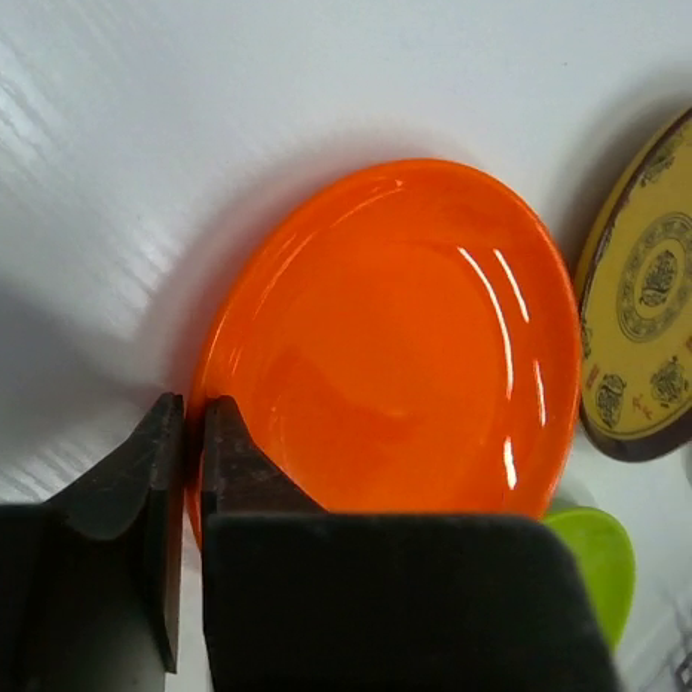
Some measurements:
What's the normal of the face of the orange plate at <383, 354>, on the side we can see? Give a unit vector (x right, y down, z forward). (0.60, 0.24, -0.76)
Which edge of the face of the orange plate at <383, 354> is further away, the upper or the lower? Lower.
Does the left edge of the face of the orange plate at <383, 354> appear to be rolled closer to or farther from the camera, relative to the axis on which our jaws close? Closer.
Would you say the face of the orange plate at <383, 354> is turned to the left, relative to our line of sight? Nope.
